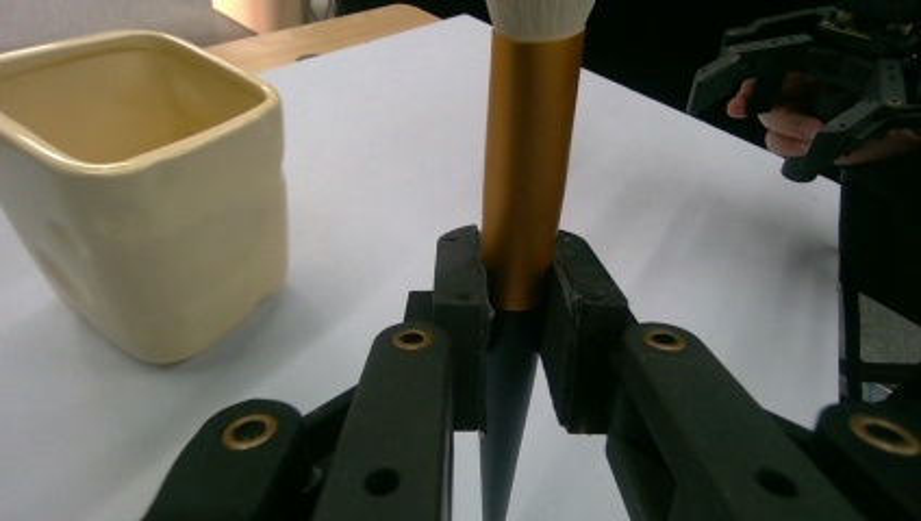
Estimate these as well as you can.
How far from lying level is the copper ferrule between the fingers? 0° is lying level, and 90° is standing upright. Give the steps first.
Ends: lower column 512, row 308; upper column 538, row 31
Axis, upper to lower (right, down, forward): (-0.03, 0.89, 0.46)
Up: (0.21, -0.69, -0.70)
Result: 69°.
